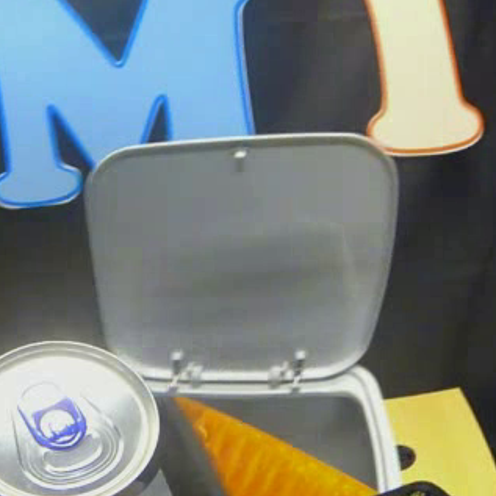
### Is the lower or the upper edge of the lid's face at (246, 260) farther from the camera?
lower

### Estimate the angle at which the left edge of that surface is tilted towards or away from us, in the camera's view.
away by 1 deg

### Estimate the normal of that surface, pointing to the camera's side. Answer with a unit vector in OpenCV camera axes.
x=-0.01, y=0.50, z=-0.86

